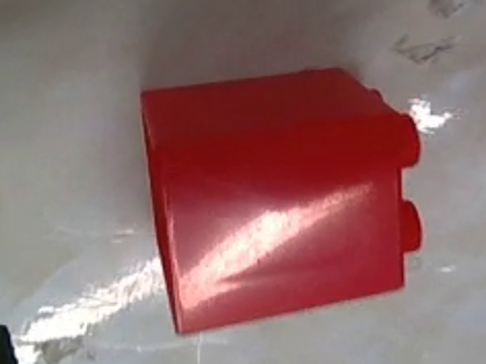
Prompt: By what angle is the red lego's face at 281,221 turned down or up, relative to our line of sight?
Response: down by 23°

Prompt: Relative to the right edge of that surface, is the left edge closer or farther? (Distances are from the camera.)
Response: closer

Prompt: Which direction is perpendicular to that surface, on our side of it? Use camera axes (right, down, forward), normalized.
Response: (0.19, 0.34, -0.92)

